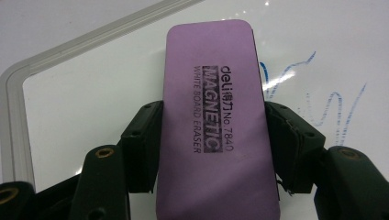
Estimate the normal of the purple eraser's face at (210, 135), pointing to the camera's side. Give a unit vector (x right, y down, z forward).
x=-0.10, y=-0.37, z=-0.92
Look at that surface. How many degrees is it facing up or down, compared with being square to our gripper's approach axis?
Up by 39 deg
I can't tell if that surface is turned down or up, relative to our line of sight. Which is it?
Up
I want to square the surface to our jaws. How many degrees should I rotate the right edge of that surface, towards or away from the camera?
Turn it away from the camera by 6 deg
